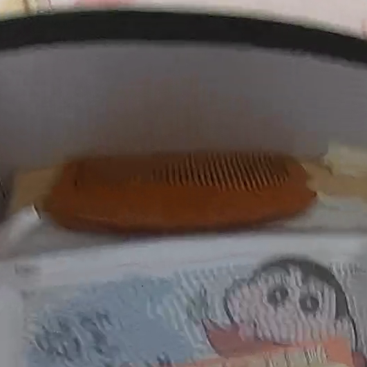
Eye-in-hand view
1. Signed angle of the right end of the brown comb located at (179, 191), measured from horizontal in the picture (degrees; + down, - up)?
-2
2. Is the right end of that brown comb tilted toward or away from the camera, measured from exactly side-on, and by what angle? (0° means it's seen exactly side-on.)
Away by 7°.
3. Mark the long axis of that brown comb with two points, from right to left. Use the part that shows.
(316, 194) and (43, 202)
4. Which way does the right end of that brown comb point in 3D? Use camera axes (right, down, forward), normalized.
(0.99, 0.02, 0.12)
